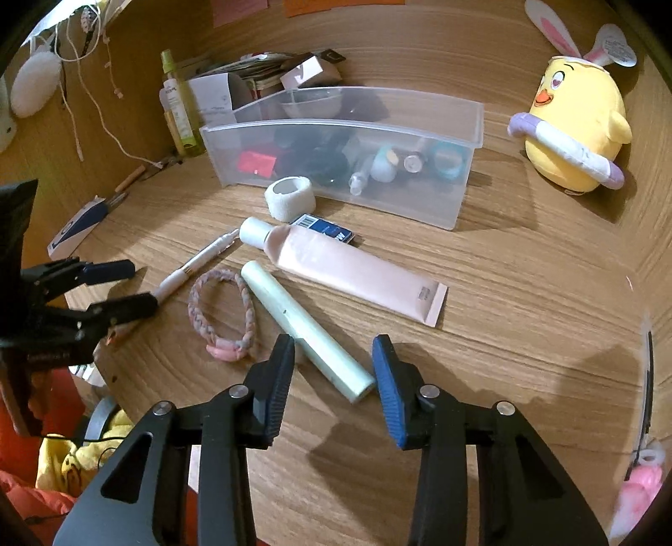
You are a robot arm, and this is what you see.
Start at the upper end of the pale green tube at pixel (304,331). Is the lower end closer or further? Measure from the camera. Closer
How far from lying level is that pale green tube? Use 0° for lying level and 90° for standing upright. 0°
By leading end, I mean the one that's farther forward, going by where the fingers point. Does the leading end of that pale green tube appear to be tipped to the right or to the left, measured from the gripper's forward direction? Left
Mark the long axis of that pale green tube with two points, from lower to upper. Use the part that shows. (366,395) and (246,263)
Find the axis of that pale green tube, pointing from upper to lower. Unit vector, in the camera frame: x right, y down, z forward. (0.65, 0.53, -0.54)
